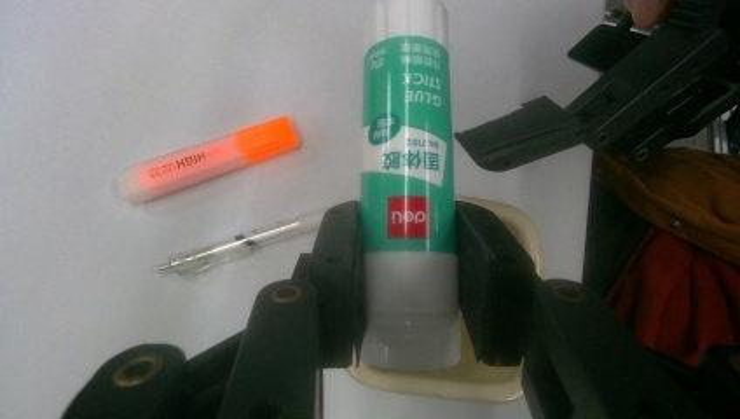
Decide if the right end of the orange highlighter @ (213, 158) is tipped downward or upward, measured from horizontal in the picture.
up
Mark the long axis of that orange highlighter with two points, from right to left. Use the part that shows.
(295, 131) and (119, 190)
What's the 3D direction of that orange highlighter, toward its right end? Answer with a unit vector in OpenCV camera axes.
x=0.90, y=-0.36, z=0.23
